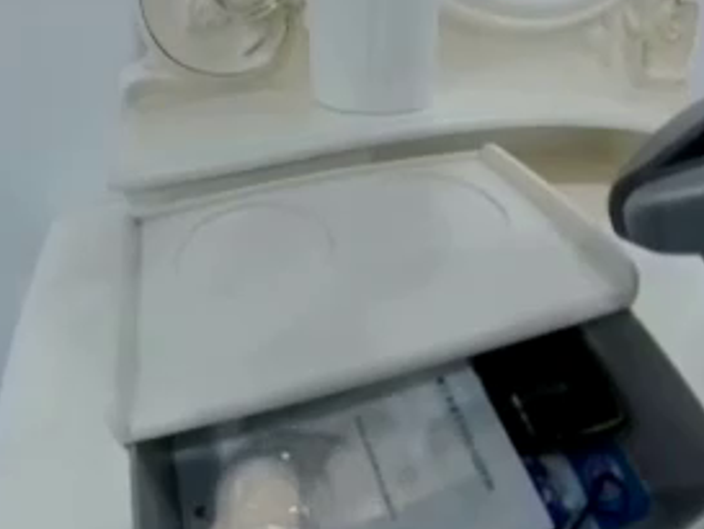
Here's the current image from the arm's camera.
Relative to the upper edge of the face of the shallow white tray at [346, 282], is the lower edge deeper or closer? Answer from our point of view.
closer
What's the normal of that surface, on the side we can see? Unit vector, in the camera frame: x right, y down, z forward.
(0.03, -0.76, -0.65)
